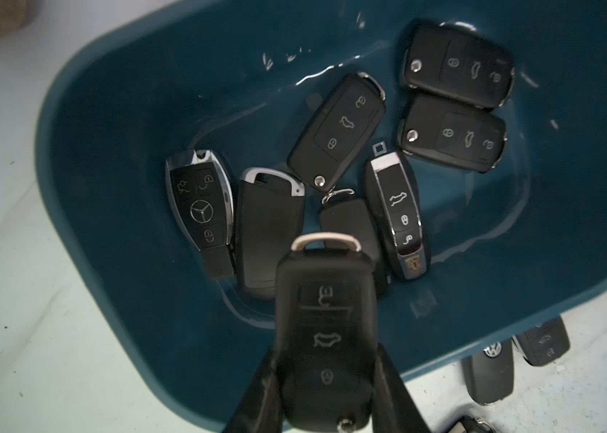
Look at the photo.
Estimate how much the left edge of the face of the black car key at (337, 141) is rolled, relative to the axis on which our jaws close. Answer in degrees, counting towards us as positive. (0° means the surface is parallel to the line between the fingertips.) 4
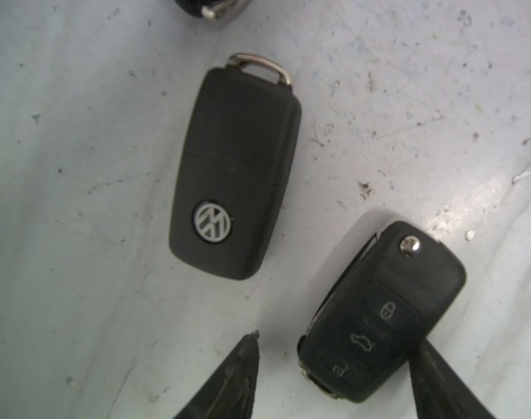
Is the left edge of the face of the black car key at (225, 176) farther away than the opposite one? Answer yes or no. yes
